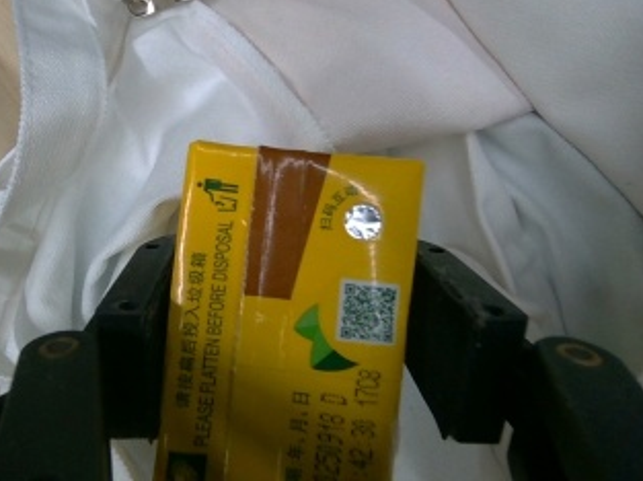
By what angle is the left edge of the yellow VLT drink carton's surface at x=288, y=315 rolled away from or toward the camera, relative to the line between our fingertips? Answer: 2° away
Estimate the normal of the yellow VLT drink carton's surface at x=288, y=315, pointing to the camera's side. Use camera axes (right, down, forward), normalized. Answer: x=0.14, y=0.03, z=-0.99
